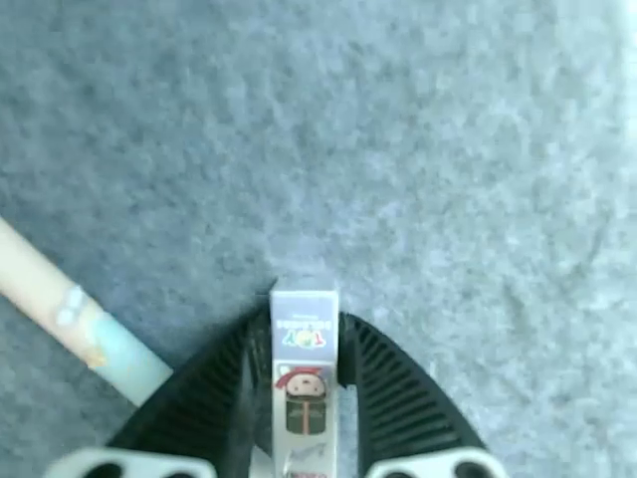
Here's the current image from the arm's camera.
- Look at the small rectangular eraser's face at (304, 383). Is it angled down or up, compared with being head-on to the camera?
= down
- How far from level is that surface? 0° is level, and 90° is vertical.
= 4 degrees
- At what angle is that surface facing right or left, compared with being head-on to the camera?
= left by 5 degrees
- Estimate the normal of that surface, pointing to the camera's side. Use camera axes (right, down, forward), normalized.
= x=-0.05, y=0.27, z=-0.96
